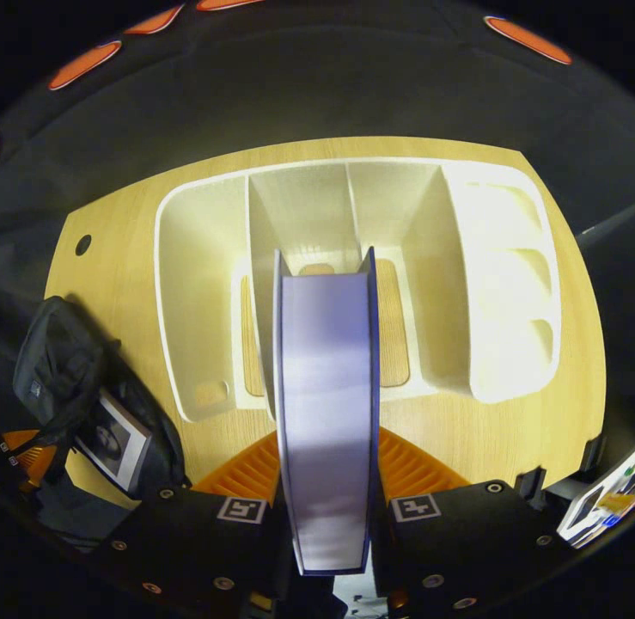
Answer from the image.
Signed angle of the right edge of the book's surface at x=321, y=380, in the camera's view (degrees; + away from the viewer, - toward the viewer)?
2

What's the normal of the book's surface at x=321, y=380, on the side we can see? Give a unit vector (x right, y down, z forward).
x=0.01, y=-0.16, z=-0.99

